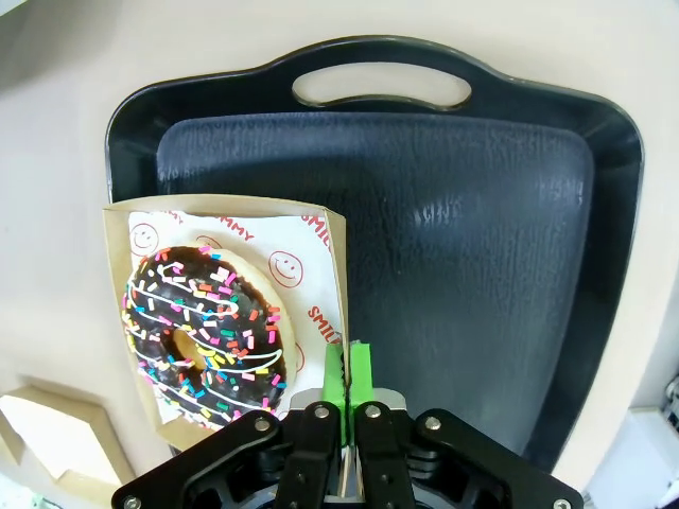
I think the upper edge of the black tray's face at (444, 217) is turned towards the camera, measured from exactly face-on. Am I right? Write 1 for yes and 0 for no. 1
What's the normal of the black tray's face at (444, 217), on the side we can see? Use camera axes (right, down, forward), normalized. (-0.06, 0.31, -0.95)
